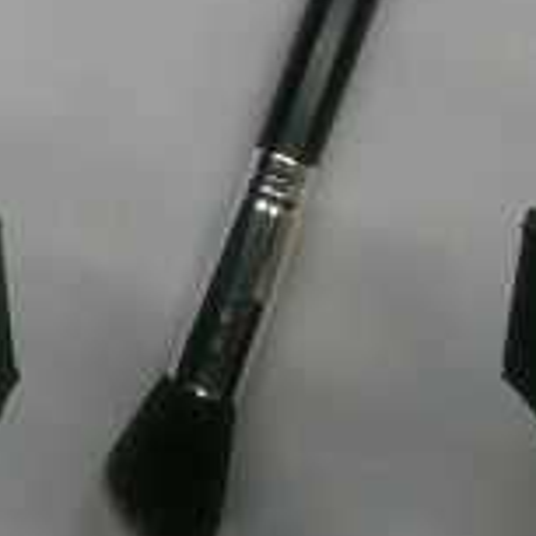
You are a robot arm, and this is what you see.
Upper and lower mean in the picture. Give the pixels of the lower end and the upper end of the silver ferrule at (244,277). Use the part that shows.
(199,394) and (289,158)
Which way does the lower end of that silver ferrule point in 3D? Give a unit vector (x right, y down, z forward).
[-0.35, 0.93, 0.05]
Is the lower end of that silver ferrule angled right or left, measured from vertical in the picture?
left
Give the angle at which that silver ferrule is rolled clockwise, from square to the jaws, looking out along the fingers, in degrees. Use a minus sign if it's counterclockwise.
20
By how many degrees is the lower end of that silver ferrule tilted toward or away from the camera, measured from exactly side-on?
away by 4°
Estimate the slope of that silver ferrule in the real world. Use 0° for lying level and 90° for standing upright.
5°
